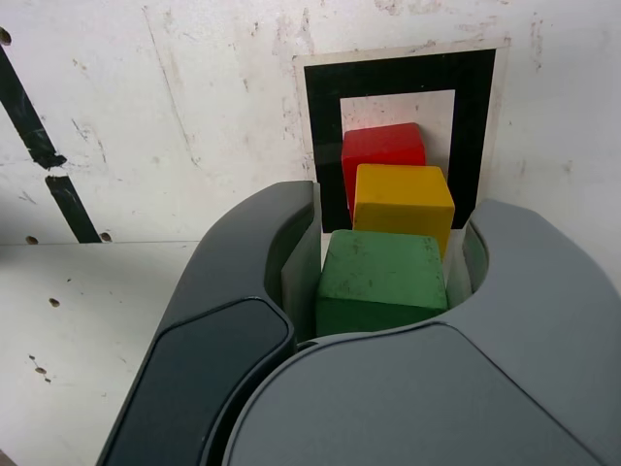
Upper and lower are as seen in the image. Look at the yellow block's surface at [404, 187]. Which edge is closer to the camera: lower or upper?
The lower edge
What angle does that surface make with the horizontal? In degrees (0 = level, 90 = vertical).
89°
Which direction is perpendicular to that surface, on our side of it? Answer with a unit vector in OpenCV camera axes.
x=-0.02, y=-0.83, z=-0.56
